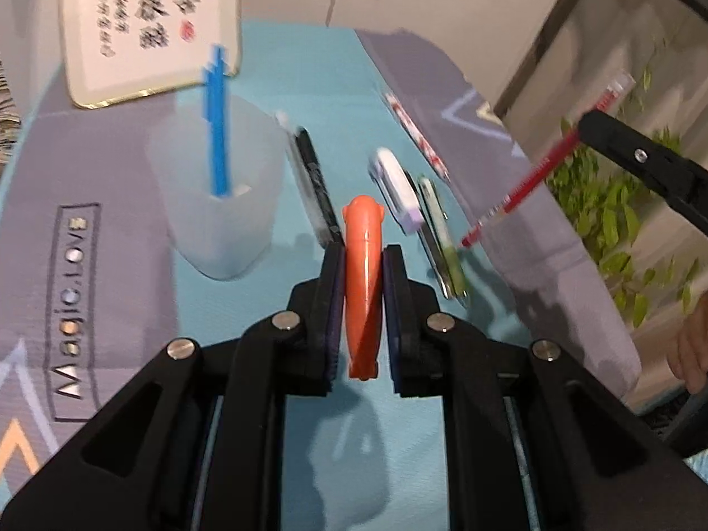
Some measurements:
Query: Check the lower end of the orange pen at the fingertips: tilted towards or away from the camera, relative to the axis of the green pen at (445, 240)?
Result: away from the camera
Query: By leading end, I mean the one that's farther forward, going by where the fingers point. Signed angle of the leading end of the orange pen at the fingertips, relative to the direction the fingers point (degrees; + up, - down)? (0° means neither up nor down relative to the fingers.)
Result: 46
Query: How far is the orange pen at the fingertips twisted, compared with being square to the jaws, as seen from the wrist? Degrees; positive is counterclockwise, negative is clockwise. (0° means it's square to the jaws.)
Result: 1
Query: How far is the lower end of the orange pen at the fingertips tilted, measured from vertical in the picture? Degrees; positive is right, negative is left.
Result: 1
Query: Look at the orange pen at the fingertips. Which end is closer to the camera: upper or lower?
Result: the lower end
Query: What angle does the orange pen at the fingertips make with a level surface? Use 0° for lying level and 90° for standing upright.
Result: 14°
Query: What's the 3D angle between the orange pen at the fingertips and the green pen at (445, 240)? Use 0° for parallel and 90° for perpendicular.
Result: 15°
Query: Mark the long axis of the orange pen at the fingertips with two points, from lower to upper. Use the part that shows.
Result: (366, 380) and (363, 195)
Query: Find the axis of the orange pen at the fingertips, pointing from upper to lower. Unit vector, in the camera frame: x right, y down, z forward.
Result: [0.00, 0.98, -0.21]
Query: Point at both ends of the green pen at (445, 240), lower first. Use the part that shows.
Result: (466, 306) and (422, 175)
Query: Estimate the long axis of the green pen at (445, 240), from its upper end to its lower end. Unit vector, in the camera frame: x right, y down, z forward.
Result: [0.16, 0.90, -0.41]
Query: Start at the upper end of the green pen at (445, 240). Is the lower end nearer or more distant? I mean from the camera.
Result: nearer
